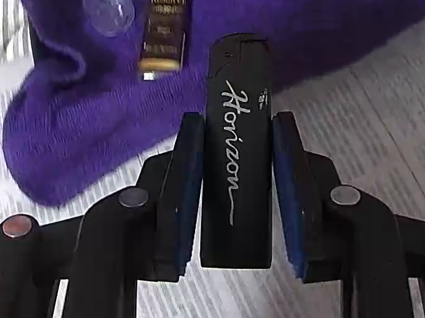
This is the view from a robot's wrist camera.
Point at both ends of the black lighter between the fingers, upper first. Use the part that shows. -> [242, 33] and [236, 268]
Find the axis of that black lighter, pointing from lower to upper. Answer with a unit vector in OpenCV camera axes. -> x=0.05, y=-0.98, z=0.18
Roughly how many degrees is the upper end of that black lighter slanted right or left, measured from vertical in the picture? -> right by 1 deg
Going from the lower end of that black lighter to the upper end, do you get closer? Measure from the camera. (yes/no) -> no
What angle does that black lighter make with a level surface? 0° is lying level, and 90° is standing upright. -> 4 deg
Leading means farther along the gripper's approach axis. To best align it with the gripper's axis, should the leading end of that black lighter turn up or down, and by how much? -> turn it down by 44 deg
